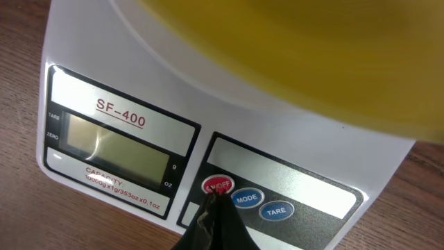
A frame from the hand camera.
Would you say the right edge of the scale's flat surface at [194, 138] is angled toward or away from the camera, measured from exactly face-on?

Toward.

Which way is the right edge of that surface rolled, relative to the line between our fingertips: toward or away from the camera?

Toward.

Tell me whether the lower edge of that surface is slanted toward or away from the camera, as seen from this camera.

Away.

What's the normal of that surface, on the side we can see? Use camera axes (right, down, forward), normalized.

x=-0.14, y=0.33, z=-0.93

